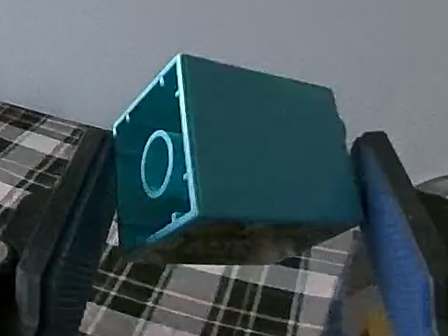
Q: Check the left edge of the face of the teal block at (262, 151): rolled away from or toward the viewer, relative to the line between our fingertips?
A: Toward the viewer
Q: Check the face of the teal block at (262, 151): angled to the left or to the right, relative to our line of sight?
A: To the right
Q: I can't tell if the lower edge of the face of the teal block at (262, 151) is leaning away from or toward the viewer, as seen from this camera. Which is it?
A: Toward the viewer
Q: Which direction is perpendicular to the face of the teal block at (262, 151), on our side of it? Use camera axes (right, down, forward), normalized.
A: [0.49, -0.33, -0.80]
